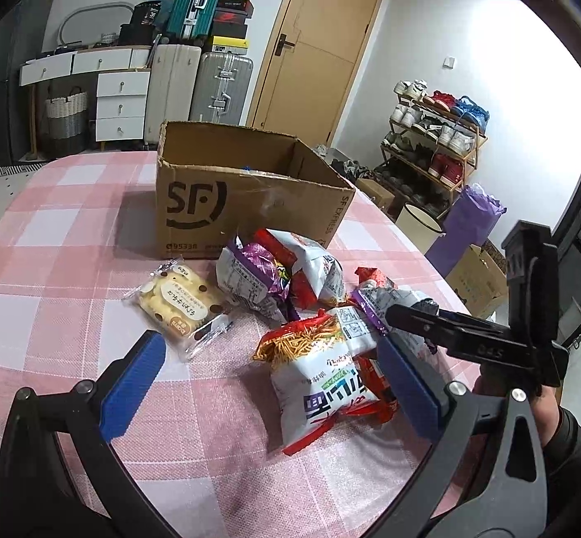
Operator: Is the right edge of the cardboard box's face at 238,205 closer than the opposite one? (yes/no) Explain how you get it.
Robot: Normal (right, down, forward): x=0.33, y=0.68, z=-0.66
Result: no
